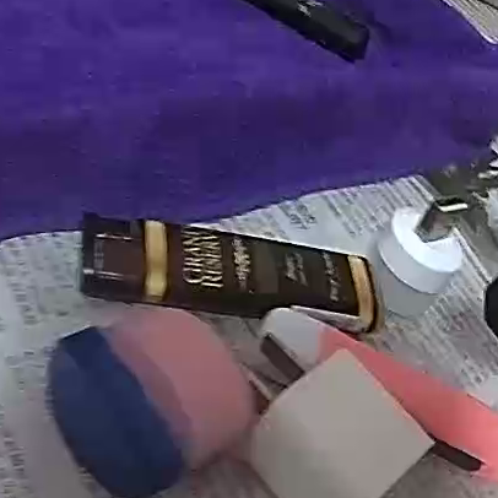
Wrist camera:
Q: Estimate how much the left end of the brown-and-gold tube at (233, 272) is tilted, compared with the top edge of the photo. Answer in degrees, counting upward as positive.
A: 6
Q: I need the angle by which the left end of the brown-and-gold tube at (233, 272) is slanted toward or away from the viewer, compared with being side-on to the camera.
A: 20° toward the viewer
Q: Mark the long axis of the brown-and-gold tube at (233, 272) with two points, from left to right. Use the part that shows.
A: (79, 258) and (385, 291)
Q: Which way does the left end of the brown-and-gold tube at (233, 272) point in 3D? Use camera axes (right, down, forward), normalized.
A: (-0.94, -0.10, -0.34)
